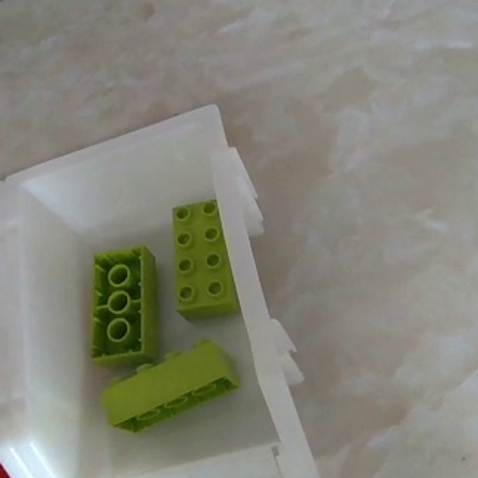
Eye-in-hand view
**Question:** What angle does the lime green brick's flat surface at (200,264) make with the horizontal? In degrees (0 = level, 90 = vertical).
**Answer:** 2 deg

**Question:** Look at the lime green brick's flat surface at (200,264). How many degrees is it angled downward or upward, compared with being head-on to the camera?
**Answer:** 22 deg up

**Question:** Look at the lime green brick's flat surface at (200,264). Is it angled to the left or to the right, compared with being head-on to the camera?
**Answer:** left

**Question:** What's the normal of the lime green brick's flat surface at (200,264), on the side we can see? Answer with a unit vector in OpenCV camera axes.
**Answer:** x=-0.24, y=-0.39, z=-0.89

